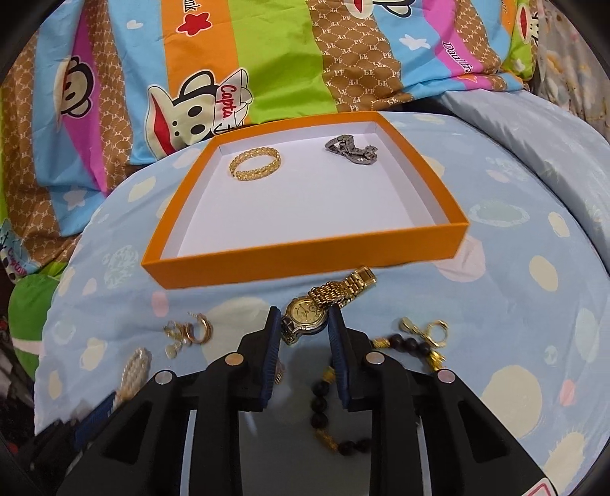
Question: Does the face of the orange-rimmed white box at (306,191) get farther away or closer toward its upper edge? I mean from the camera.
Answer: farther away

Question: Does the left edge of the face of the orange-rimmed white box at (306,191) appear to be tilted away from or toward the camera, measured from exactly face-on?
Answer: away

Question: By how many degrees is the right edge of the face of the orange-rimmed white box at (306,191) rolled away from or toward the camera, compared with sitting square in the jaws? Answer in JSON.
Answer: {"direction": "toward", "degrees": 8}

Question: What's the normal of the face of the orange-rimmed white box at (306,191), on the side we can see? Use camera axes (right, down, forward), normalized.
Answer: (-0.14, -0.62, -0.77)

